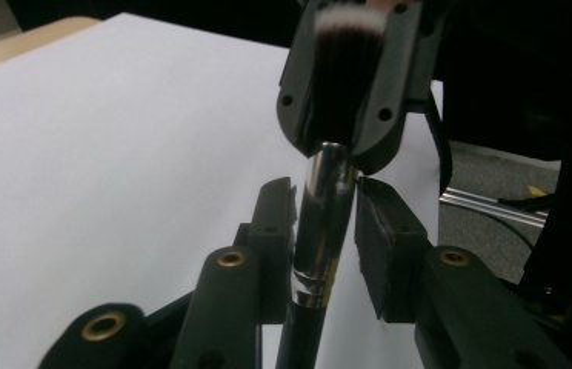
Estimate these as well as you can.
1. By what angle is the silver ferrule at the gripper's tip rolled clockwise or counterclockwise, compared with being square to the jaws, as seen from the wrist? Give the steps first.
Ends: upper (339, 144); lower (305, 306)
Axis, lower to upper (right, down, forward): (0.16, -0.95, -0.27)
Fingers: (0.02, -0.30, 0.95)
Result: CW by 10 deg
